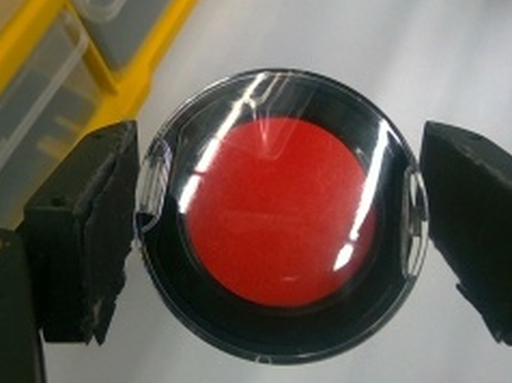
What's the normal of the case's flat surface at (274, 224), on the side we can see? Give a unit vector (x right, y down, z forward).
(0.06, -0.15, -0.99)
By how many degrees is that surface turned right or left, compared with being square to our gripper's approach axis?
1 degree right
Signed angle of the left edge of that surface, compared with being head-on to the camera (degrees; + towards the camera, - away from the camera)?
5
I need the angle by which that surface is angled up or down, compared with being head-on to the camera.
5 degrees up
